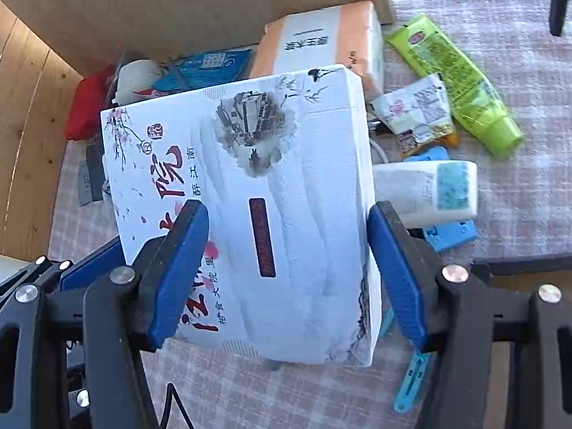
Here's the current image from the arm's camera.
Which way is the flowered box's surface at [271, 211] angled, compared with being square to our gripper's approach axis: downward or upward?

up

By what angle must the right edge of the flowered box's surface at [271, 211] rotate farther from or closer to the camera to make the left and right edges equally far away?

turn it farther from the camera by 21°

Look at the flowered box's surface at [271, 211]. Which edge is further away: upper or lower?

lower

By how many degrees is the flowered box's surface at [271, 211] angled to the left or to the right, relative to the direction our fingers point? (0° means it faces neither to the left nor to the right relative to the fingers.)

left by 19°

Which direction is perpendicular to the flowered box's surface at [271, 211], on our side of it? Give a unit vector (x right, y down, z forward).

[-0.31, 0.22, -0.93]

